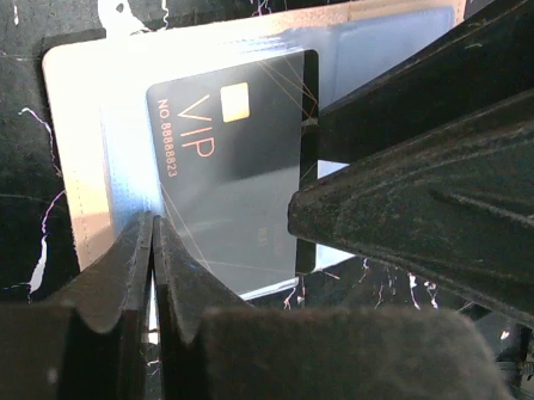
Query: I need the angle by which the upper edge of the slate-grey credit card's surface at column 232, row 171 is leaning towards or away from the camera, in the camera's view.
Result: towards the camera by 22°
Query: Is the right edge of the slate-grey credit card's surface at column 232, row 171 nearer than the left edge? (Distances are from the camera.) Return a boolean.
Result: false
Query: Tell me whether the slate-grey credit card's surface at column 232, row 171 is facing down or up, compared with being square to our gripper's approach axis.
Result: up
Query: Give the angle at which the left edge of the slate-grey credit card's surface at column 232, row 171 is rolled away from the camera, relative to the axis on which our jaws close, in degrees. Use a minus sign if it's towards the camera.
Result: -20
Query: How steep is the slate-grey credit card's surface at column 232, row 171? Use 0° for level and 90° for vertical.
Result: 3°
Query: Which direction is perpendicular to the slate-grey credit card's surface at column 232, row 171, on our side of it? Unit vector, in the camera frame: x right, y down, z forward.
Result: x=0.53, y=0.38, z=-0.76
